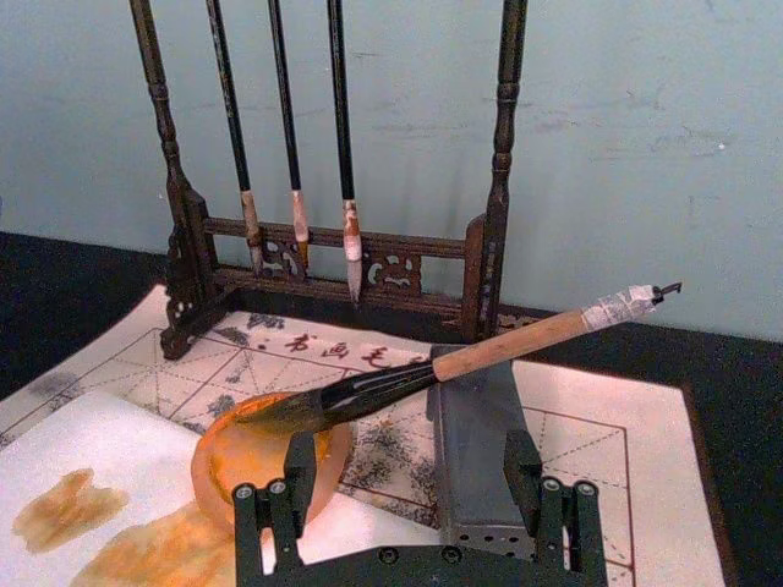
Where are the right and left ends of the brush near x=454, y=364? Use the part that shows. x=682, y=286 and x=241, y=435
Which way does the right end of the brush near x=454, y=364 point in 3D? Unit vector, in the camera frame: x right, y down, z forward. x=0.86, y=-0.36, z=-0.36
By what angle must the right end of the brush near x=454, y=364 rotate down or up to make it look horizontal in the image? turn it down by 19 degrees
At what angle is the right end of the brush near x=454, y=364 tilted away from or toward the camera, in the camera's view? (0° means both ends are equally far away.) toward by 21 degrees
